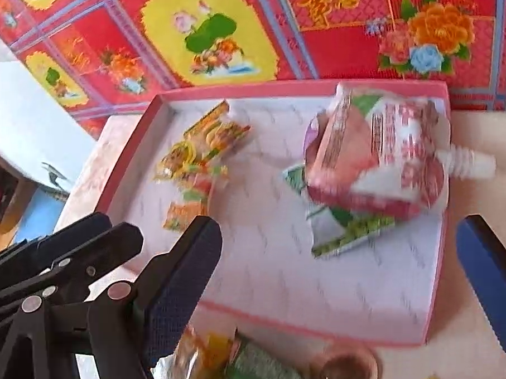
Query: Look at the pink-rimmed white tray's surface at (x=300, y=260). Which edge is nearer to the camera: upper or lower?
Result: Lower
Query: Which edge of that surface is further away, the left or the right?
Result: Left
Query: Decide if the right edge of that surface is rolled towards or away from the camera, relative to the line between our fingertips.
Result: Towards
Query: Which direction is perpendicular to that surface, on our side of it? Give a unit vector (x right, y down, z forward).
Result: [-0.45, -0.44, -0.78]
